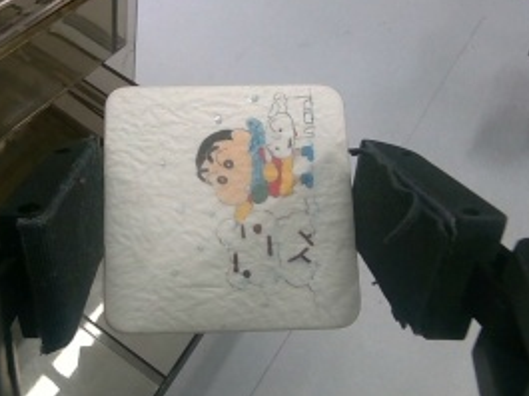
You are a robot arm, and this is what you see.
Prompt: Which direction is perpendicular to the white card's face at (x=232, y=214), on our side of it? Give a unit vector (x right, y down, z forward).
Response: [0.15, -0.22, -0.96]

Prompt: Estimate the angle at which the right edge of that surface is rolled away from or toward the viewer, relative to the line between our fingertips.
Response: 1° away

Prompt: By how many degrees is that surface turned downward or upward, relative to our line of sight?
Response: 11° up

